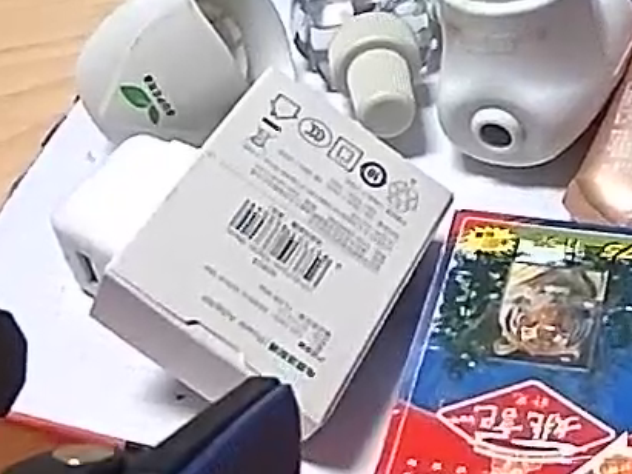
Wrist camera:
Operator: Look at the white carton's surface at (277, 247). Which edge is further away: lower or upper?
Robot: upper
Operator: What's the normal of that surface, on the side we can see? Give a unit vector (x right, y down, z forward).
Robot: x=0.33, y=-0.46, z=-0.83
